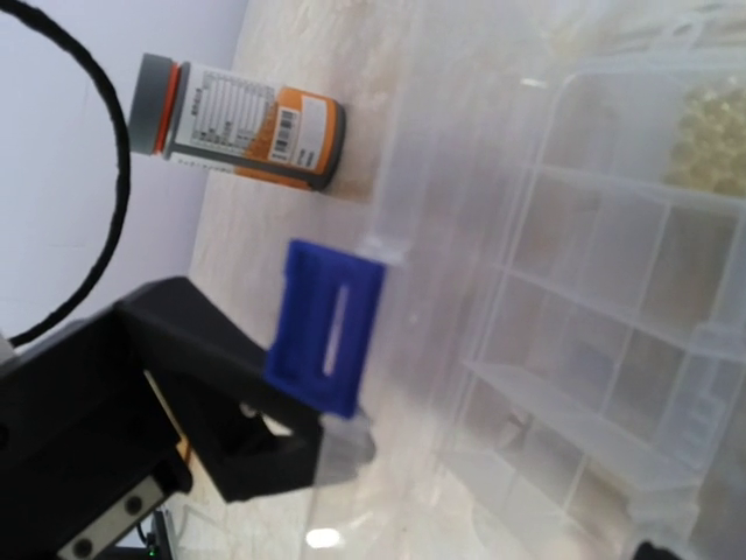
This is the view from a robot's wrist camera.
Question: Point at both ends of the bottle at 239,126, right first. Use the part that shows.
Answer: 342,152 and 132,101

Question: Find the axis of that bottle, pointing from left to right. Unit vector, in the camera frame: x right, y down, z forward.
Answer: [0.90, 0.17, 0.39]

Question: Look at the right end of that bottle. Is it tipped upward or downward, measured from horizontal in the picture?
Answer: down

